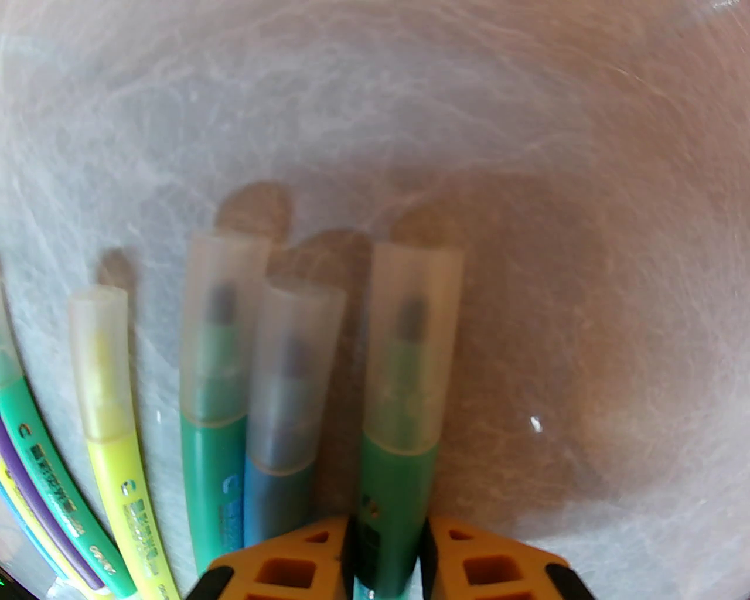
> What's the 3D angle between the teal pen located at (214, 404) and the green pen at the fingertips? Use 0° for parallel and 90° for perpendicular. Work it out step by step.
Ends: upper (230, 232); lower (222, 574)
Axis, lower to upper (right, down, forward): x=0.16, y=-0.98, z=-0.09
Other ends: upper (421, 245); lower (380, 599)
Other axis, lower to upper: x=0.07, y=-0.98, z=-0.16
Result: 6 degrees
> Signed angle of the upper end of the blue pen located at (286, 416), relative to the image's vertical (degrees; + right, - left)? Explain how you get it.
Ends: upper (308, 281); lower (272, 549)
Result: 8
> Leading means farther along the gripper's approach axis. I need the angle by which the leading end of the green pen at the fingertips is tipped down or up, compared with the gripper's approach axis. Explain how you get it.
Ends: upper (421, 245); lower (380, 599)
Axis, lower to upper (right, down, forward): x=0.07, y=-0.98, z=-0.16
Fingers: x=0.01, y=-0.41, z=0.91
Result: 75 degrees up
